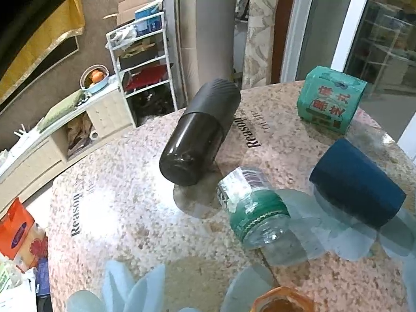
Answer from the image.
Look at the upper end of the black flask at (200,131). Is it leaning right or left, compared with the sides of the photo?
right
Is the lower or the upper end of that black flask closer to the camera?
the lower end
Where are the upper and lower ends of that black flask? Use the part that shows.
(228,80) and (178,185)
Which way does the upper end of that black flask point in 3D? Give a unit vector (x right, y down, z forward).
(0.29, -0.81, 0.52)
